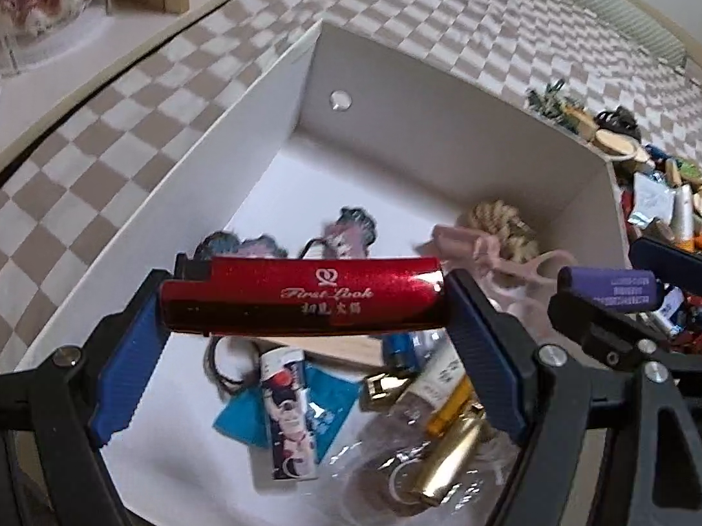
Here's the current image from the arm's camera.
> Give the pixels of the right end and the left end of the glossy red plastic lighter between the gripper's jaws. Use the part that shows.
column 446, row 295 and column 160, row 290
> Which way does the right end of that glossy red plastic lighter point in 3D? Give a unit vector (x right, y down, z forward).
[0.98, 0.01, 0.19]
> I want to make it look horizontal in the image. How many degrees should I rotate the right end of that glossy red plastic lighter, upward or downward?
Turn it 1° up
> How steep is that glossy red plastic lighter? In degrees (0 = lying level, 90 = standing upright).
5°
